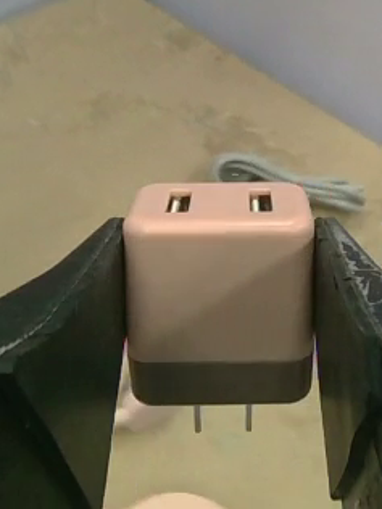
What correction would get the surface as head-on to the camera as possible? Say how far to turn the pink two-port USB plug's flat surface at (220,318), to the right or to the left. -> turn it right by 1°
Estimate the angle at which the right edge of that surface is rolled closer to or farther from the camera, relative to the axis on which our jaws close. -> farther by 2°
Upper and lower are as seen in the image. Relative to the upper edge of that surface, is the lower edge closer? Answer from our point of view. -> no
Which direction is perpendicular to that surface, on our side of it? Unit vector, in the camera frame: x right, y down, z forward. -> [-0.06, 0.43, -0.90]
